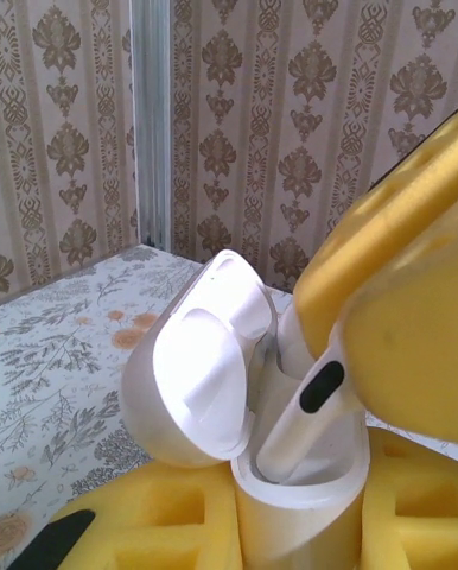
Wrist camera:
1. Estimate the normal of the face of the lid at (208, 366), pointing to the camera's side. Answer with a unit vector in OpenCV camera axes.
x=0.68, y=-0.54, z=-0.49
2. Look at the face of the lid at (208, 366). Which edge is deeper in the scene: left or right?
Right
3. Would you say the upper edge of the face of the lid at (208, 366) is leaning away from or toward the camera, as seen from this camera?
Away
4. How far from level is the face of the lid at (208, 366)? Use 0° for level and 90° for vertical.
42 deg
